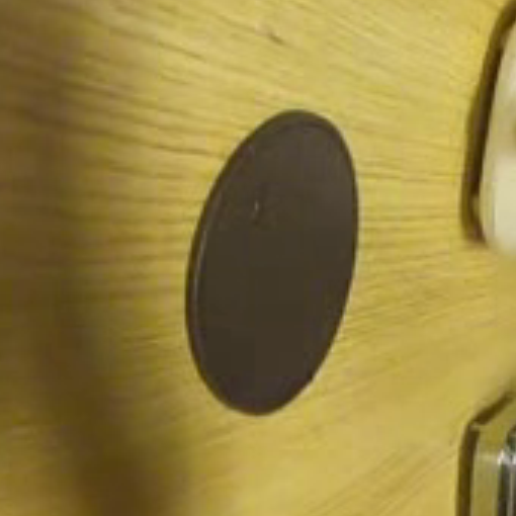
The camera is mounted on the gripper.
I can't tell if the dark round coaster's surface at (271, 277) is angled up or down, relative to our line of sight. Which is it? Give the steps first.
Normal (right, down, forward): x=0.84, y=0.21, z=-0.49
Result: Down.
